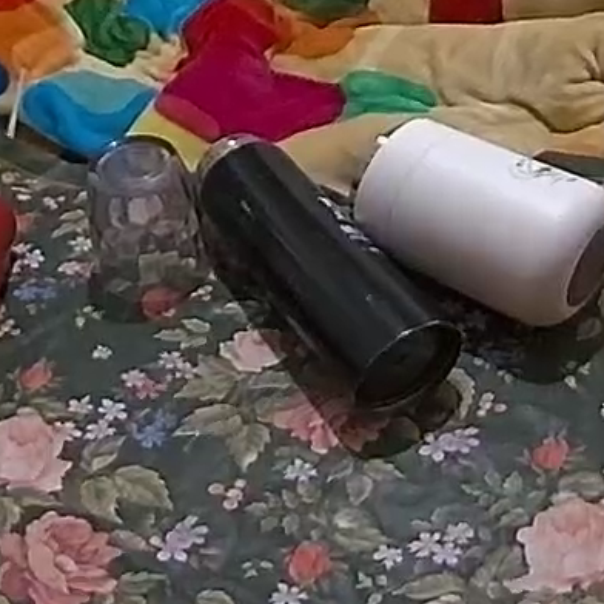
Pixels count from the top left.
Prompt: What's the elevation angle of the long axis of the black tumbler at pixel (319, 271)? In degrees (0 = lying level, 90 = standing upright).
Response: 1°.

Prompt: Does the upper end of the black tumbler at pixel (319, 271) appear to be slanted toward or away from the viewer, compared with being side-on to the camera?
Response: Away from the viewer.

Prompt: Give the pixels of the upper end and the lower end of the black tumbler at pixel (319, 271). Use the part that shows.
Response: (211, 148) and (430, 390)

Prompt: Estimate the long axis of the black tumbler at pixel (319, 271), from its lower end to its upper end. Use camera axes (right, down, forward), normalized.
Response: [-0.48, -0.60, 0.64]

